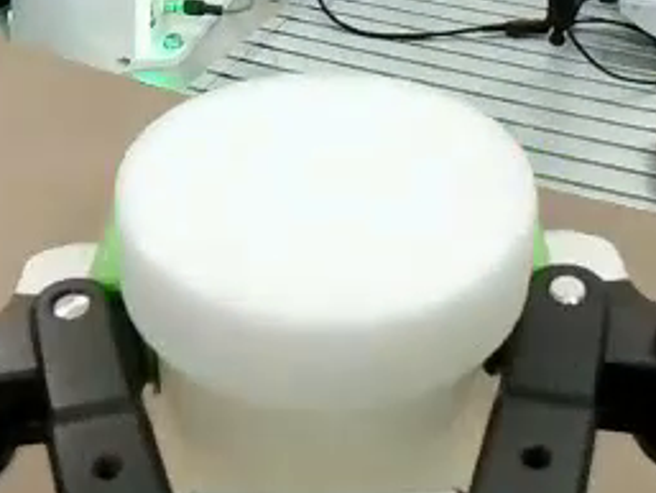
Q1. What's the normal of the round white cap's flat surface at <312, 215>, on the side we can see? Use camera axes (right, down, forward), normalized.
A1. x=-0.02, y=-0.75, z=-0.66

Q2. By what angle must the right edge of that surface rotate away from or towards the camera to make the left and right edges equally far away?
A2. turn it 3 deg away from the camera

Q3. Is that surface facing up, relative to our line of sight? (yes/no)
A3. yes

